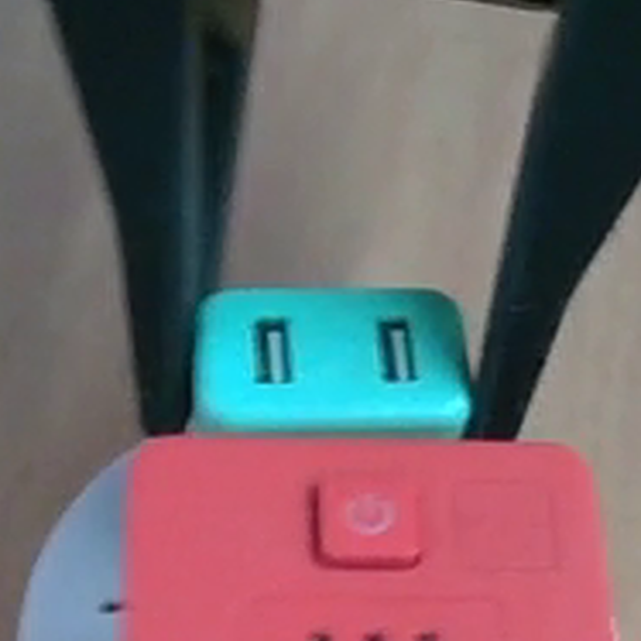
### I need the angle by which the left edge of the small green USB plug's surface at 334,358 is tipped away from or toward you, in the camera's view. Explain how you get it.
Normal (right, down, forward): [0.08, -0.66, -0.74]
Result: 7 degrees toward

